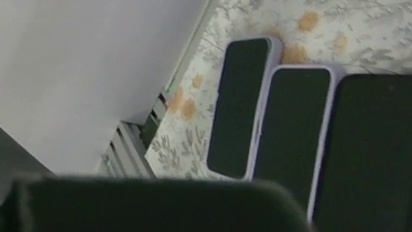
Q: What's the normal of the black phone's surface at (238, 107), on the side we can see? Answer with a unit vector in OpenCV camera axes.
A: (-0.83, -0.18, -0.53)
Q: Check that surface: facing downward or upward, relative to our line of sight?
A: Up.
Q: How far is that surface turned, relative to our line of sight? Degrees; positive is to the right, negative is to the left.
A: -55
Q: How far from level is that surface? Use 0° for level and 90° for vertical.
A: 3 degrees.
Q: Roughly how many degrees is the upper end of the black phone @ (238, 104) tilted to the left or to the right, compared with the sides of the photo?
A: 12 degrees right.
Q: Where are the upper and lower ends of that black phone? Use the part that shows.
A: (253, 34) and (223, 175)
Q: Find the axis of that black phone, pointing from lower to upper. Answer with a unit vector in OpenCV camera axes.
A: (0.23, -0.97, -0.02)
